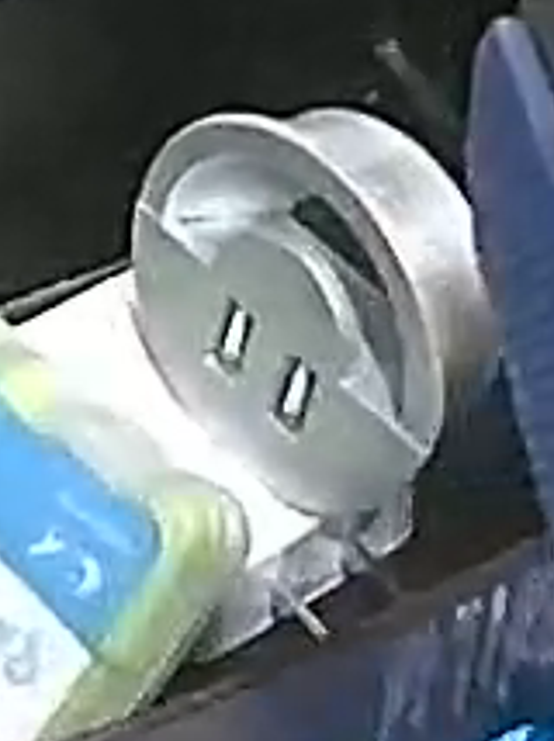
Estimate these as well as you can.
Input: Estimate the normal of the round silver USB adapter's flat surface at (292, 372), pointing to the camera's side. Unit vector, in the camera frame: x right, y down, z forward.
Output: [-0.66, 0.45, -0.59]
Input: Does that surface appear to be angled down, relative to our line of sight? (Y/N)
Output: Y
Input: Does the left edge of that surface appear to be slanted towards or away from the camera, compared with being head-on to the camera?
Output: Away.
